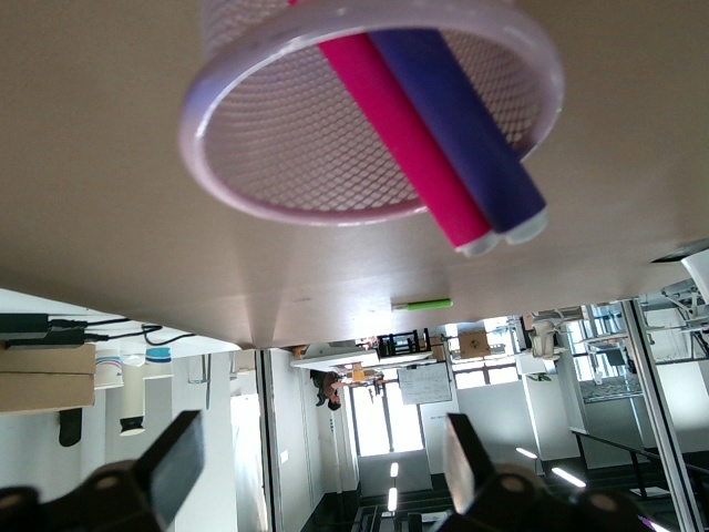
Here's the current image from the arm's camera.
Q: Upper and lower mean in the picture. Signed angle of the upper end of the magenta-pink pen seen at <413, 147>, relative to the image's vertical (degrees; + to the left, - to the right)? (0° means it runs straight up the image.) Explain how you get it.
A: Ends: upper <336, 30>; lower <482, 254>
Result: 33
